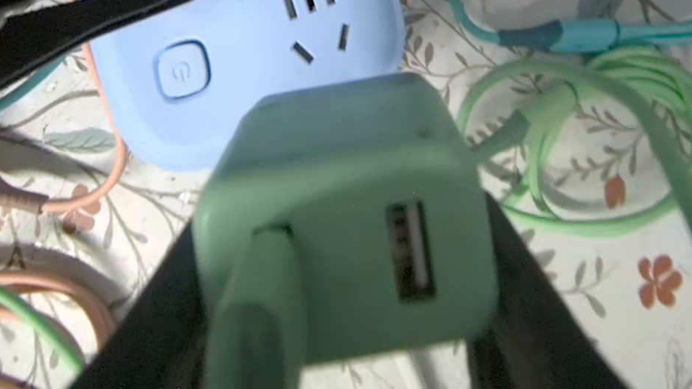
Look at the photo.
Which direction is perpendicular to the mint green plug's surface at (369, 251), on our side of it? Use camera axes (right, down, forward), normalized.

x=0.03, y=0.44, z=-0.90

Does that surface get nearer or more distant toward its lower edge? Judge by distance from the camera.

more distant

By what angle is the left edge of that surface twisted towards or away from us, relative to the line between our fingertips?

2° towards

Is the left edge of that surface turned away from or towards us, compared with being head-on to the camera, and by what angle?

5° towards

